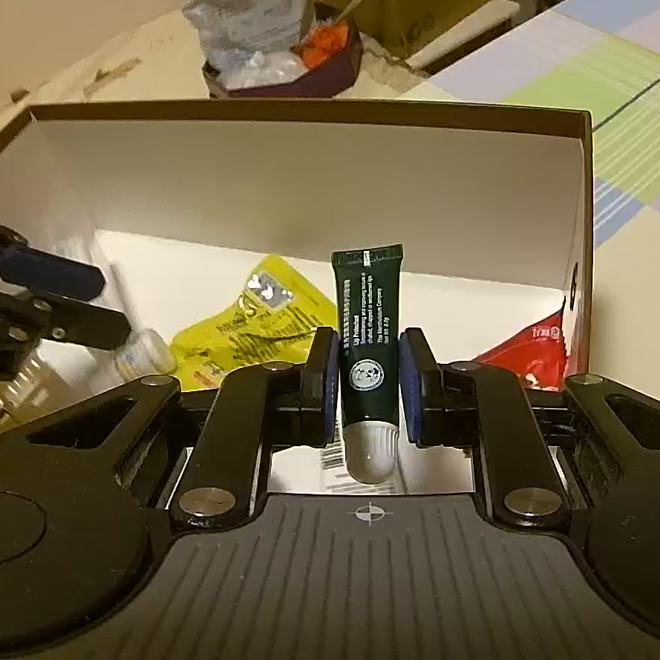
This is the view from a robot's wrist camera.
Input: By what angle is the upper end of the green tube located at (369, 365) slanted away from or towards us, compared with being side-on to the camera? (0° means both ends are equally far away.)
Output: Away from us by 2 degrees
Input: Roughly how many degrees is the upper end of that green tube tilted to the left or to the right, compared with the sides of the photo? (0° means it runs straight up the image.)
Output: To the left by 2 degrees
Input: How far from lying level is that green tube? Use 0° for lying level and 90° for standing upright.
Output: 26 degrees
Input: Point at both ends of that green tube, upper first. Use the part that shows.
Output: (365, 246) and (373, 483)
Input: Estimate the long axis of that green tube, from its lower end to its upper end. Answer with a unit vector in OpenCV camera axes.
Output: x=-0.02, y=-0.99, z=0.10
